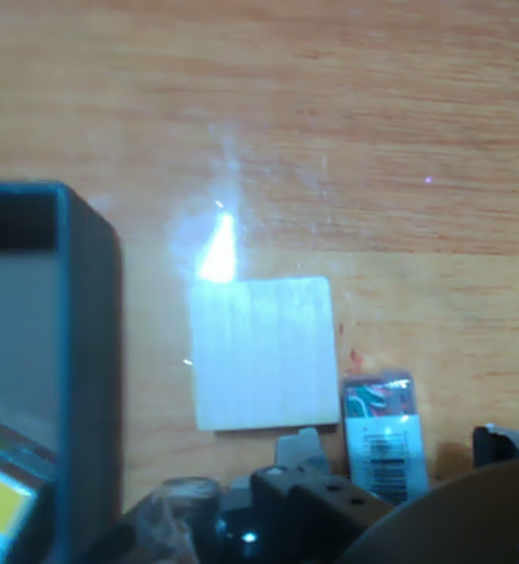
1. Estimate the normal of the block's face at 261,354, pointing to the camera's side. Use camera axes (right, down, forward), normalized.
x=0.00, y=-0.09, z=-1.00
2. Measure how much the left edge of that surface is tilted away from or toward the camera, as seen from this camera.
0°
